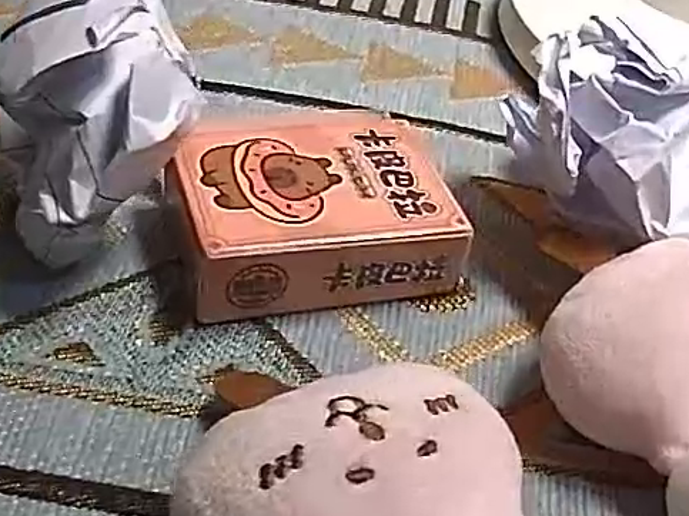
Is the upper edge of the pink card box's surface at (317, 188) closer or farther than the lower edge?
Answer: farther
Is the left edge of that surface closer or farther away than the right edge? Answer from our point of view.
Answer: closer
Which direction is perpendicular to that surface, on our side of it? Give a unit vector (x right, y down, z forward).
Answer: (0.16, -0.73, -0.66)
